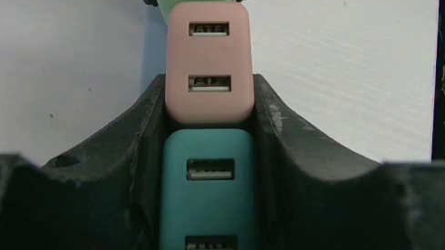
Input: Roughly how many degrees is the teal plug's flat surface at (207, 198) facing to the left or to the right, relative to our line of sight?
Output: Left by 3°
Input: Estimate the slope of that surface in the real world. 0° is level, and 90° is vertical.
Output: 6°
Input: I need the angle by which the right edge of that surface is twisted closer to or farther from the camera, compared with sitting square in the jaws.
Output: Closer by 2°
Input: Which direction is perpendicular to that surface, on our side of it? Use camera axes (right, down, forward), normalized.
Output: [-0.02, -0.24, -0.97]
